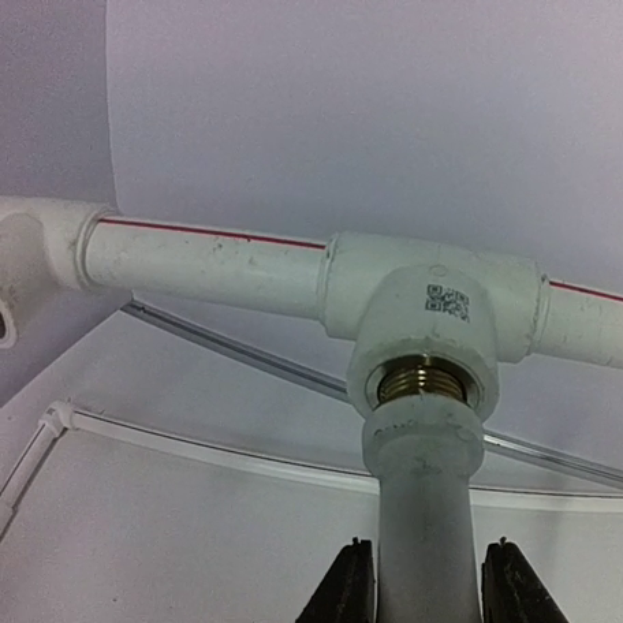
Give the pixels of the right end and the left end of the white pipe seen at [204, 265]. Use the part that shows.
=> [322, 286] and [86, 244]
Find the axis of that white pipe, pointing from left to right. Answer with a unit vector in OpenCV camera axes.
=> x=0.96, y=0.19, z=-0.21
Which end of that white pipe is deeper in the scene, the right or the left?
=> Left.
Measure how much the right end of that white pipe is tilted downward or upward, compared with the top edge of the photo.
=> Down by 10°.
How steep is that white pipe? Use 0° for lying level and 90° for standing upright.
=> 1°.
